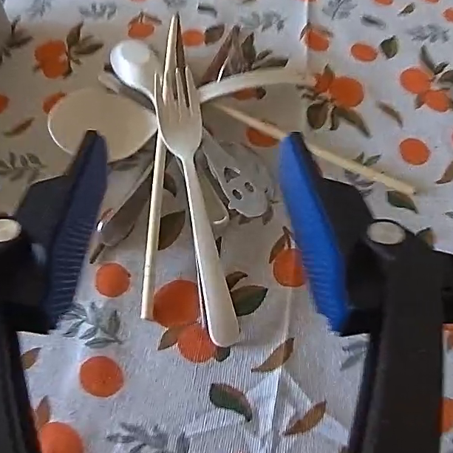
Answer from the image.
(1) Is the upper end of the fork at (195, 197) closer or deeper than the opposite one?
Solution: deeper
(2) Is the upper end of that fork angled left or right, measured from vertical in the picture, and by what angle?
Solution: left by 11°
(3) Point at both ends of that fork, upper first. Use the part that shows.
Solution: (166, 45) and (226, 347)
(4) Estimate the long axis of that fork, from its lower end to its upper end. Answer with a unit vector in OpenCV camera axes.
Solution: (-0.21, -0.91, 0.37)
